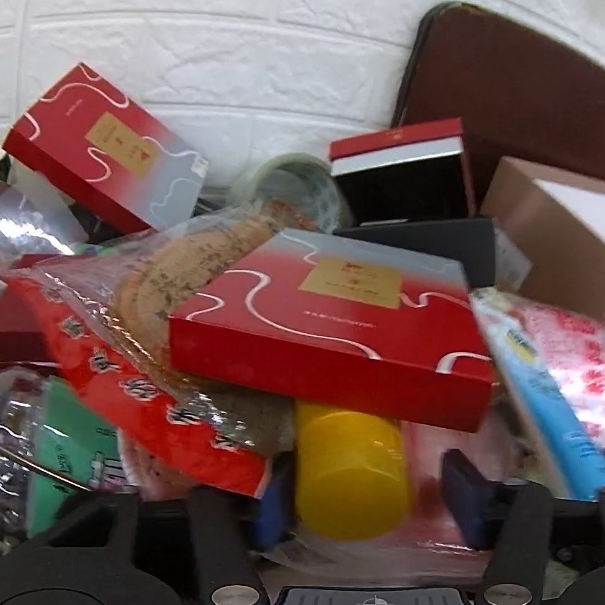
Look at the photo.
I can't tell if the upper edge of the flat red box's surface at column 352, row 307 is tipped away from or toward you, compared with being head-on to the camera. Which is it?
Away.

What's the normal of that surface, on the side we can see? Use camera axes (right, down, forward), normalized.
x=0.11, y=-0.90, z=-0.42

